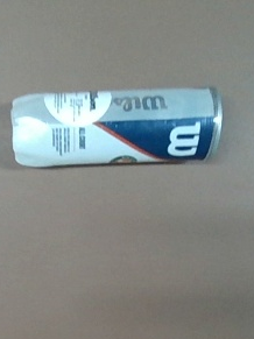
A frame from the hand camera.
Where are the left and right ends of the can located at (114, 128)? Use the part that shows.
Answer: (12, 132) and (221, 125)
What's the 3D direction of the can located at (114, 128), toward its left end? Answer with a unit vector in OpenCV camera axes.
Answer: [-0.99, 0.01, -0.14]
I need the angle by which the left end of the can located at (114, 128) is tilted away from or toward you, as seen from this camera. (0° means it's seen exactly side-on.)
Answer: toward by 7 degrees
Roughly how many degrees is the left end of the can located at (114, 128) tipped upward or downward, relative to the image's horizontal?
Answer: down by 2 degrees
